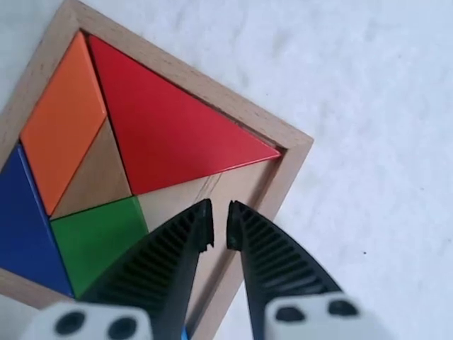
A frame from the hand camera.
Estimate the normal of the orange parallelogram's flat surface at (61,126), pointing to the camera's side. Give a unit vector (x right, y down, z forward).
x=0.13, y=0.03, z=-0.99
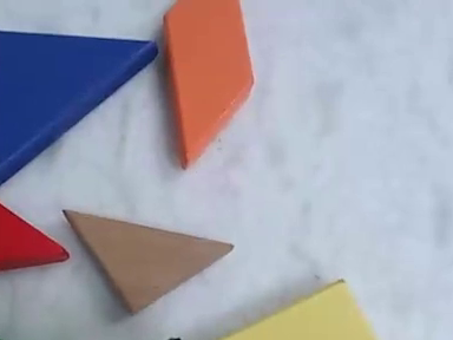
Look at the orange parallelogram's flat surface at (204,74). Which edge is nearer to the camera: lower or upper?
lower
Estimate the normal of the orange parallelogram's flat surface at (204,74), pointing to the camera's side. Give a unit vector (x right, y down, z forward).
x=0.14, y=-0.41, z=-0.90
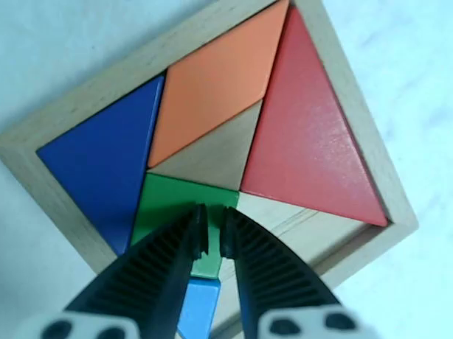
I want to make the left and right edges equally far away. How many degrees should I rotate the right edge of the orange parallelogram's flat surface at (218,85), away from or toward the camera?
turn it toward the camera by 12 degrees
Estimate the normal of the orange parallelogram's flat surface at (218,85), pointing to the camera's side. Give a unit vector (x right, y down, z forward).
x=0.23, y=0.15, z=-0.96
